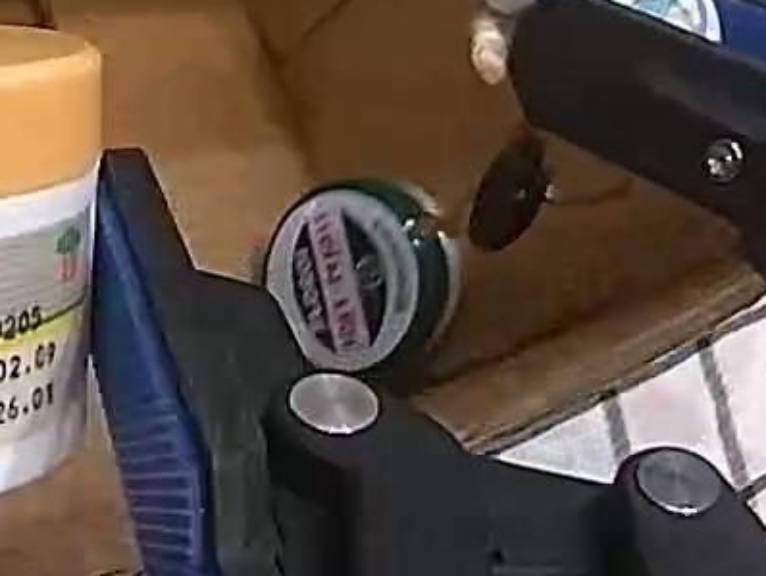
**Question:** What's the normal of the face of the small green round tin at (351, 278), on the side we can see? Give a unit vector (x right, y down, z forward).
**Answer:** [-0.70, 0.01, -0.72]

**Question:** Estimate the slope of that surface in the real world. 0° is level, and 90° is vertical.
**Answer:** 78 degrees

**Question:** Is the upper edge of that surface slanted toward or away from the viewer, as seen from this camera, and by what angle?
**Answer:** 0 degrees

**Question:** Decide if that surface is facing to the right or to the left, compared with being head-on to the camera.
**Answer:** To the left

